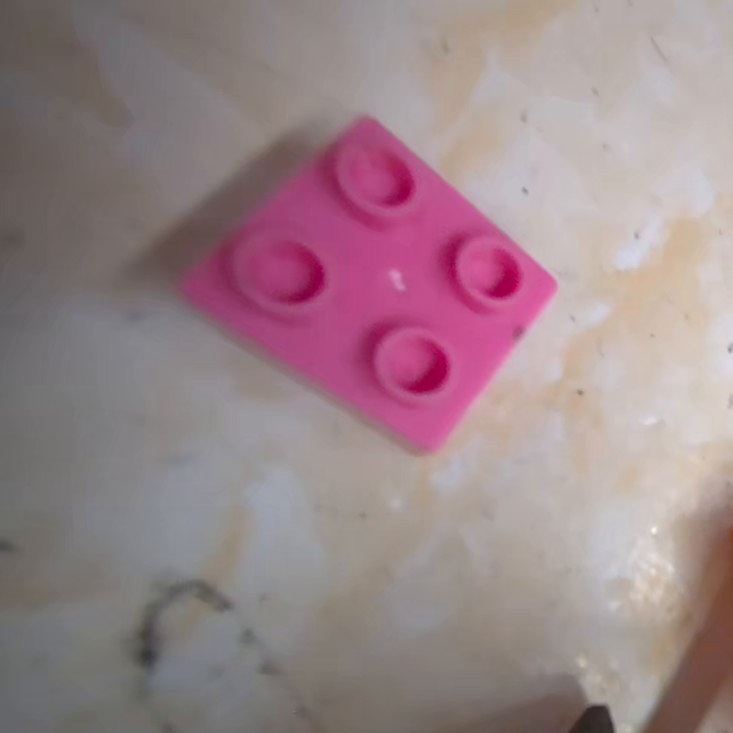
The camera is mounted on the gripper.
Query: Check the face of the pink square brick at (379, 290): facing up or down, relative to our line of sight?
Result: up
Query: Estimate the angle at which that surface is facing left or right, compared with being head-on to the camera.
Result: 1° left
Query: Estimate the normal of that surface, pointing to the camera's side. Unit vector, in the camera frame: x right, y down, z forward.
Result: x=-0.05, y=-0.14, z=-0.99
